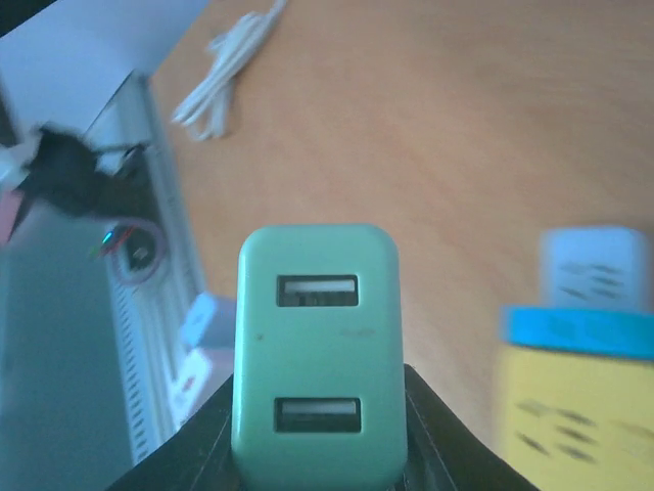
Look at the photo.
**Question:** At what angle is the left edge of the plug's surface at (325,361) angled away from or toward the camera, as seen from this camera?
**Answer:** 2° away from the camera

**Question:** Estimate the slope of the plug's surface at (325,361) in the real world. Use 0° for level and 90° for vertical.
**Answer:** 34°

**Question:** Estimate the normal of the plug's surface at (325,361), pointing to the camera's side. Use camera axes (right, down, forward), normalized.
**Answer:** [-0.03, -0.21, -0.98]

